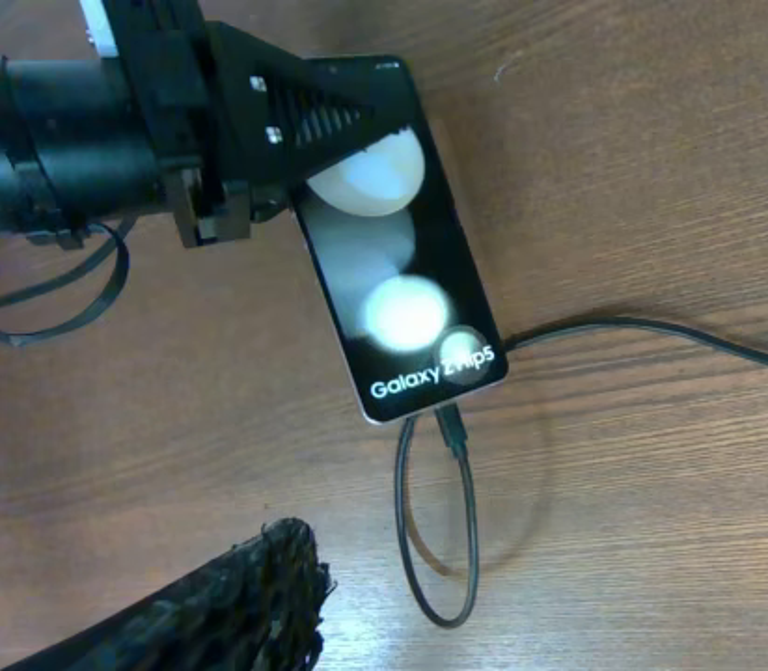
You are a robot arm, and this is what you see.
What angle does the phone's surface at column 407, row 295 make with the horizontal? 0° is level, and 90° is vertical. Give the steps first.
Normal (right, down, forward): (-0.04, -0.05, -1.00)
Up: (-0.62, 0.10, -0.78)
Result: 37 deg.
